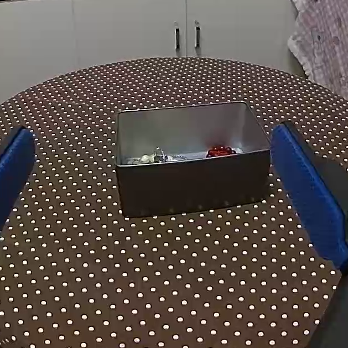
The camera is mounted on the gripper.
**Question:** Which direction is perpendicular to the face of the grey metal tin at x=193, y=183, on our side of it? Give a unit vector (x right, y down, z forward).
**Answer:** (0.14, 0.65, -0.74)

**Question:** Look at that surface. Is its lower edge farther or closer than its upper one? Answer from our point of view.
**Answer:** farther

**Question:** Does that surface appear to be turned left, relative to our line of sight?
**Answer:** no

